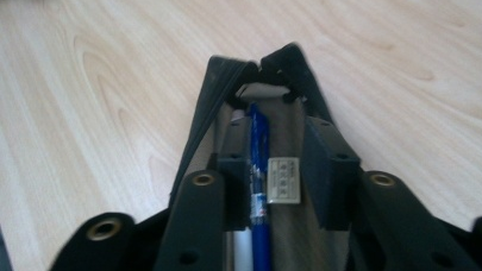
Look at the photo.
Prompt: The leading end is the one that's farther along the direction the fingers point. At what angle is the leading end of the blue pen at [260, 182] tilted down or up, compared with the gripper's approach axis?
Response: Up by 49 degrees.

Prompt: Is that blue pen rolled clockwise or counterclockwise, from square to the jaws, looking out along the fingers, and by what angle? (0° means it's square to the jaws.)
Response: Clockwise by 1 degree.

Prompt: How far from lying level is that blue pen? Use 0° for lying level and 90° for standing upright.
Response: 0 degrees.

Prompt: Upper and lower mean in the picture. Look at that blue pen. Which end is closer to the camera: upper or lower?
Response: The lower end.

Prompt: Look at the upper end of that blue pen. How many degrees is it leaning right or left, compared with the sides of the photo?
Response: 0 degrees.

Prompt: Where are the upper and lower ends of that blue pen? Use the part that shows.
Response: [260, 103] and [260, 270]

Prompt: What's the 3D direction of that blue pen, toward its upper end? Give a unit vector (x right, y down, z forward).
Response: [0.03, -0.93, 0.36]

